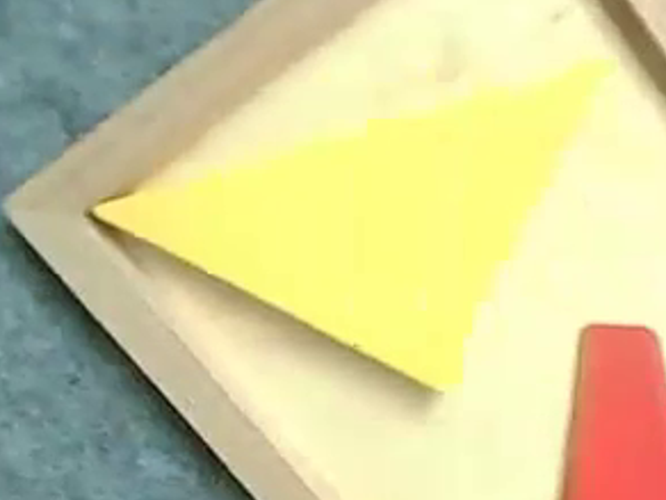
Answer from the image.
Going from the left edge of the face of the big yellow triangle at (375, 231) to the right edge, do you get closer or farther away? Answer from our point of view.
closer

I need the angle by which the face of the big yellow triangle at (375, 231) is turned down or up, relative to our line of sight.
5° down

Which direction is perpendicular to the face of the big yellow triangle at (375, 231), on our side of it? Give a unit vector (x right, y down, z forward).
x=-0.19, y=0.10, z=-0.98

